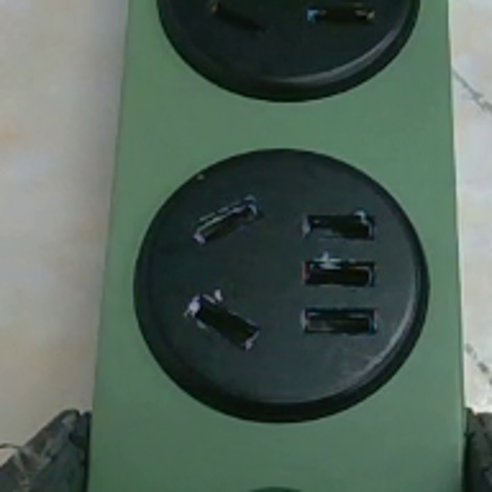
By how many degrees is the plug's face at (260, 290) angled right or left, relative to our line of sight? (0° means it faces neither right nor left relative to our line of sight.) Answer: 0°
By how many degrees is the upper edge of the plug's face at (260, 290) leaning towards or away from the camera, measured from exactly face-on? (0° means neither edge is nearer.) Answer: away by 23°
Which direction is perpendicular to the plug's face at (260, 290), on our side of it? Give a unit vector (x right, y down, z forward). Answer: (-0.01, -0.43, -0.90)
